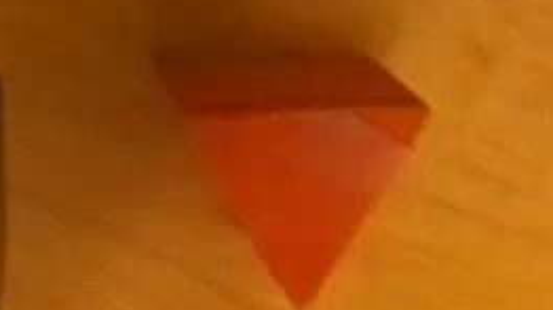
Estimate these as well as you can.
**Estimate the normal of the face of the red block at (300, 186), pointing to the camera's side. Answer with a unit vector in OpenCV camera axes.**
(0.12, 0.16, -0.98)

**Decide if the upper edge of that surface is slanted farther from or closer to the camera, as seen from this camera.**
closer

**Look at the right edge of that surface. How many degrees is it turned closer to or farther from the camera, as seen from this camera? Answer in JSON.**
{"direction": "farther", "degrees": 8}

